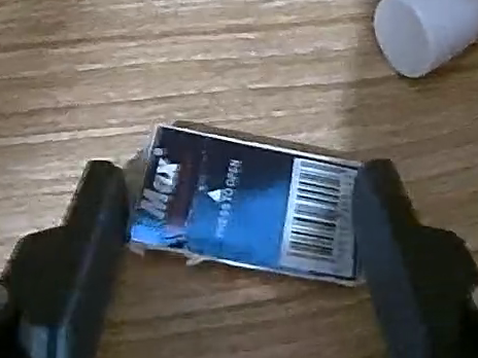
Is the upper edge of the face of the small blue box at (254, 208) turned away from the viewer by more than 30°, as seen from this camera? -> No.
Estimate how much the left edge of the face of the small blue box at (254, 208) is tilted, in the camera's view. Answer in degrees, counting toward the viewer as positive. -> 7
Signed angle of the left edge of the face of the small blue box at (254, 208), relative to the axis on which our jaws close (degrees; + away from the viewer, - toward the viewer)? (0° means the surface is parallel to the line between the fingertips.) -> -5
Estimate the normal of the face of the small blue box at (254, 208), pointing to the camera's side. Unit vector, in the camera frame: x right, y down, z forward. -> (0.10, -0.36, -0.93)
